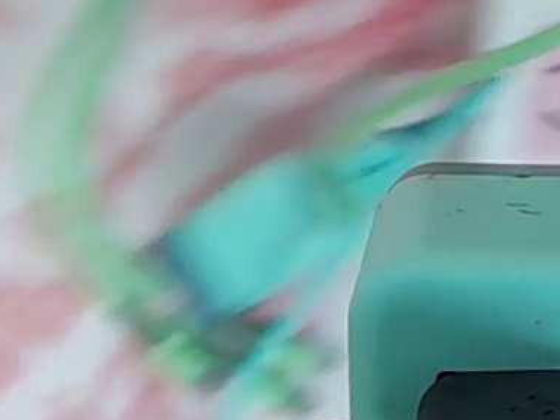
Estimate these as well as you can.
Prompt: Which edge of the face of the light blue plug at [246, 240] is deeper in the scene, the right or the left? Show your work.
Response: Normal (right, down, forward): [-0.17, -0.07, -0.98]
Result: The left edge

